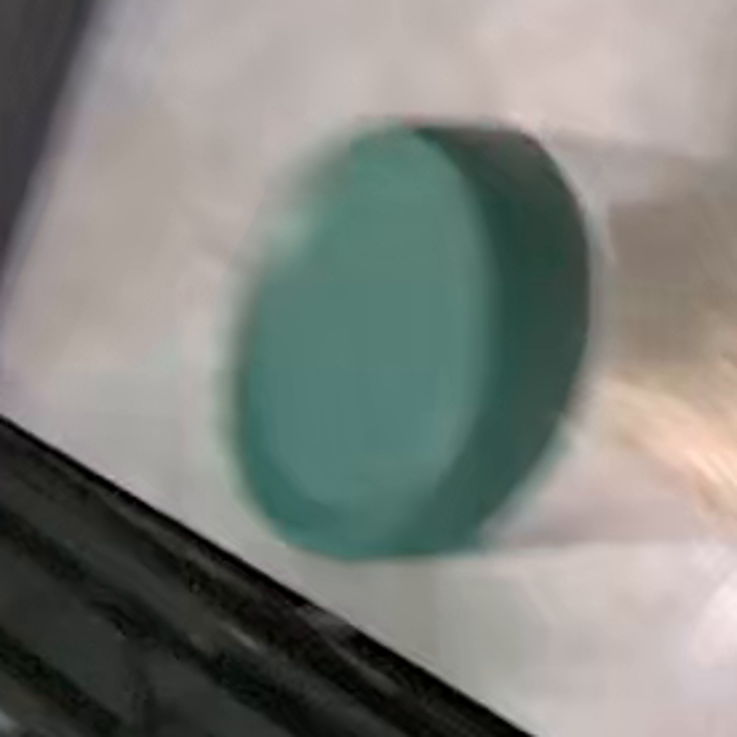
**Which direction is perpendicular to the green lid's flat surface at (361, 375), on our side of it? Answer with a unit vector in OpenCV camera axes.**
(-0.75, -0.09, -0.65)

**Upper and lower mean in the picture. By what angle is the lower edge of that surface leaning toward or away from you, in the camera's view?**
8 degrees toward

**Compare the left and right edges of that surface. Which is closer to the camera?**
Right

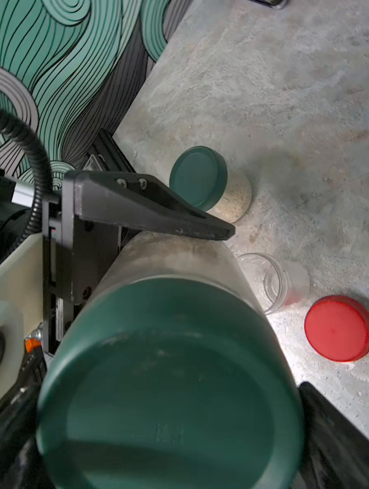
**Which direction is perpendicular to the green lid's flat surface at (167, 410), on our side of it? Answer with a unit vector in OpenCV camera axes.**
(0.06, 0.21, -0.98)

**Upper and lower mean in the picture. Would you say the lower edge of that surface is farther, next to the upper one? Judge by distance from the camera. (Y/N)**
Y

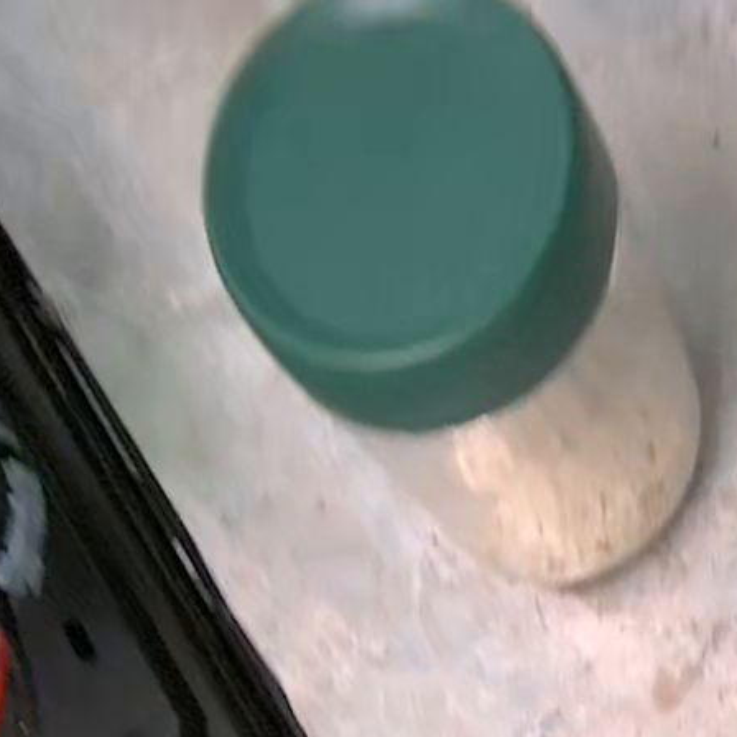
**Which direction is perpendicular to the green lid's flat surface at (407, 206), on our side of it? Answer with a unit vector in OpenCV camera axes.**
(-0.45, -0.43, -0.78)

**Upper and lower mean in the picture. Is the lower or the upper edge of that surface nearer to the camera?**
Lower

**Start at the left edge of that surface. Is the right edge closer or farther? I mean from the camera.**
Closer

